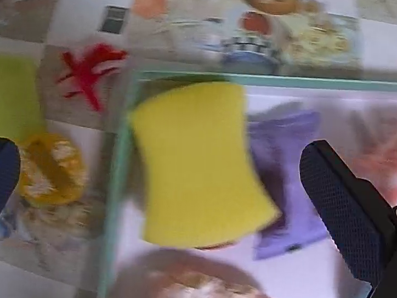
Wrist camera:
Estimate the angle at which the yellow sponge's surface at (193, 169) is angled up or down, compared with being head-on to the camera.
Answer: Up by 10°.
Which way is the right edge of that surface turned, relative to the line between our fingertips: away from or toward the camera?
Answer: Toward the camera.
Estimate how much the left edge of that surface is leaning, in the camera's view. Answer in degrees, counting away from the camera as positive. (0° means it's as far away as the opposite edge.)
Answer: 9
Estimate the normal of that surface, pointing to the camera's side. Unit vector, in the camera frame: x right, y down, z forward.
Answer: [-0.14, -0.23, -0.96]
